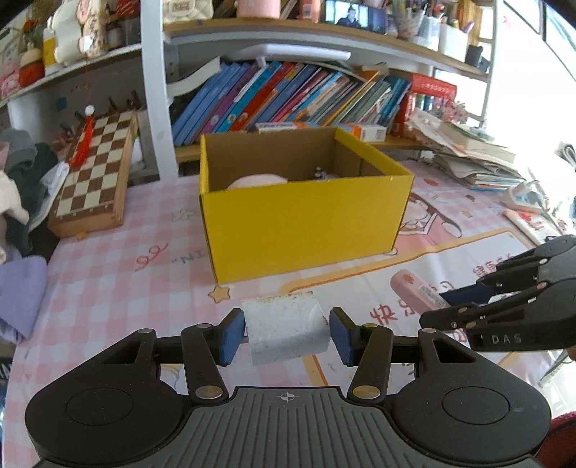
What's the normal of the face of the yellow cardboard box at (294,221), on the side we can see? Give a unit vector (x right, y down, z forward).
[0.28, 0.59, -0.76]

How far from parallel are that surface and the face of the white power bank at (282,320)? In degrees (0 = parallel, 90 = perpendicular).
89°

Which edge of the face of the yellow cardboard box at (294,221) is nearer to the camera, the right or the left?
left

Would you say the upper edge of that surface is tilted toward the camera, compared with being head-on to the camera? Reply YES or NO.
YES

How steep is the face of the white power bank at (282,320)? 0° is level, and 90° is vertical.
3°

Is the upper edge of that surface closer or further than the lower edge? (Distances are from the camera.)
further

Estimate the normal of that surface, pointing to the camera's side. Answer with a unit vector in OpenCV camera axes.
[-0.02, -0.80, -0.60]

